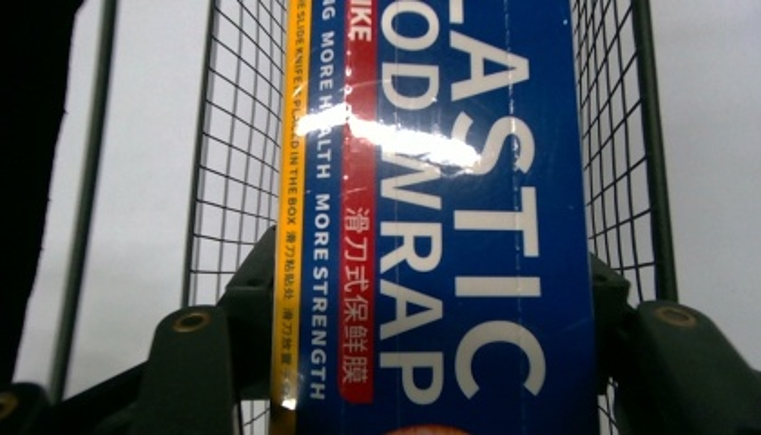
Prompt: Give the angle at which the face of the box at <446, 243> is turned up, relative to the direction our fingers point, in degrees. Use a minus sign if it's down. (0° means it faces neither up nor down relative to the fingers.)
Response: 22

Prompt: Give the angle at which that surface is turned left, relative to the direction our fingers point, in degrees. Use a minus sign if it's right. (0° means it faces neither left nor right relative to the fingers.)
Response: 2

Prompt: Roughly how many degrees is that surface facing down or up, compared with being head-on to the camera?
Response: 0°.

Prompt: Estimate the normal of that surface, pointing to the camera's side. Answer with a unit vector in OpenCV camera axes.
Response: x=-0.01, y=-0.07, z=-1.00

